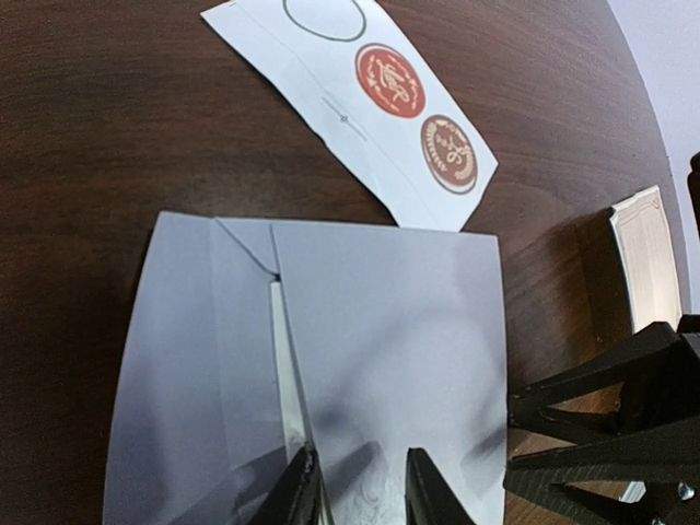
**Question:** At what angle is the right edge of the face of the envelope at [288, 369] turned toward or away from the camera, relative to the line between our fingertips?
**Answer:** away by 33 deg

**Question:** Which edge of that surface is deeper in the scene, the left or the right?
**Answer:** right

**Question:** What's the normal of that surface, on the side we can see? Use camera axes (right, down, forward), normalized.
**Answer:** (0.51, -0.12, -0.85)

